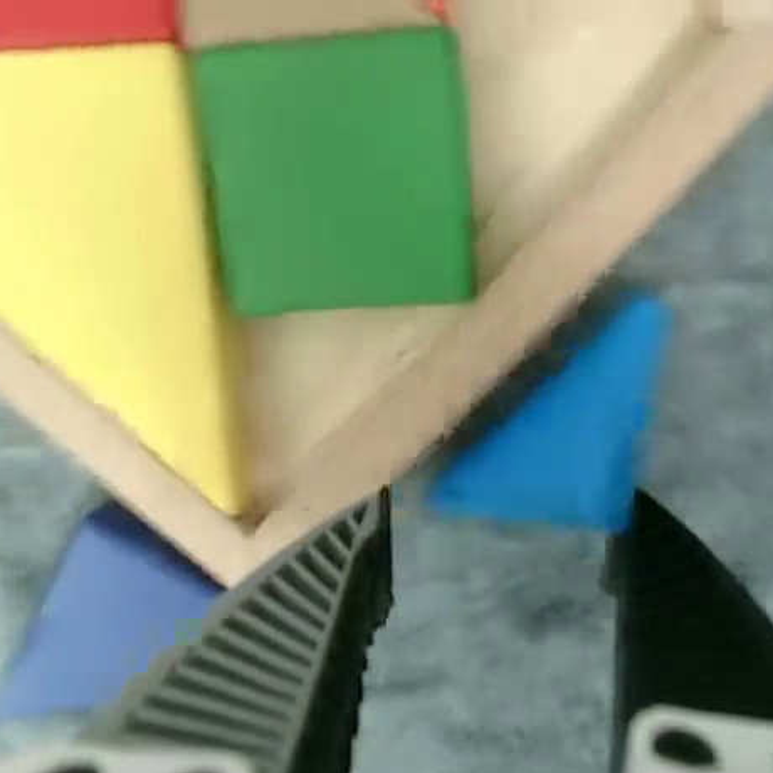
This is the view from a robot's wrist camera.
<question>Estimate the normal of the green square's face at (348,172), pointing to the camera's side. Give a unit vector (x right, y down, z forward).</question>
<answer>[-0.21, 0.25, -0.95]</answer>
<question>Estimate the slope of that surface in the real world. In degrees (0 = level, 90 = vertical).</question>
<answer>2 degrees</answer>
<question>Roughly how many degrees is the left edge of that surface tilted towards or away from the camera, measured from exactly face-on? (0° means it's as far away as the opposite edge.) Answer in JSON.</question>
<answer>{"direction": "away", "degrees": 15}</answer>
